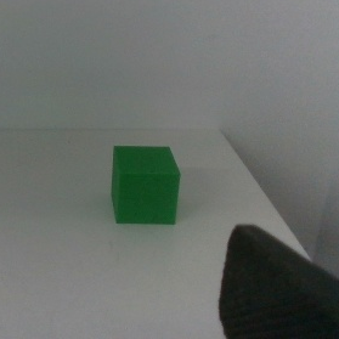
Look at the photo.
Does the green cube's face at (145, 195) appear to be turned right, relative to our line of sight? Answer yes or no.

yes

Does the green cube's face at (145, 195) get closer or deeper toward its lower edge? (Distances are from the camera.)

deeper

